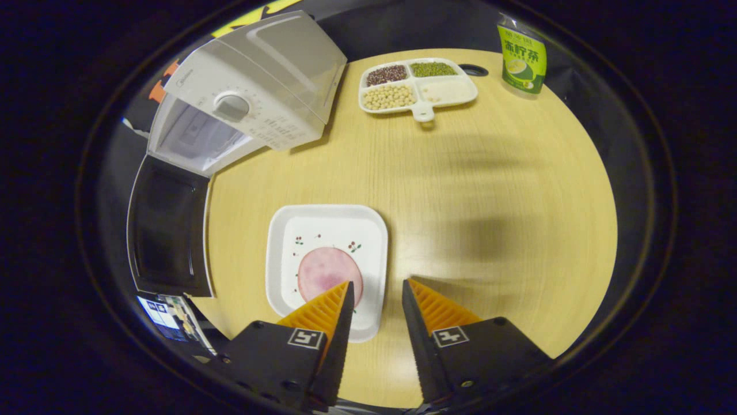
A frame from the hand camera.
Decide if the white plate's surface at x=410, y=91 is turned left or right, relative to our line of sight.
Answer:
Left.
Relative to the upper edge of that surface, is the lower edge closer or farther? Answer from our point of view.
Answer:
Closer.
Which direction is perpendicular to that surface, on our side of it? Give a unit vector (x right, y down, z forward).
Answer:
(-0.33, -0.24, -0.91)
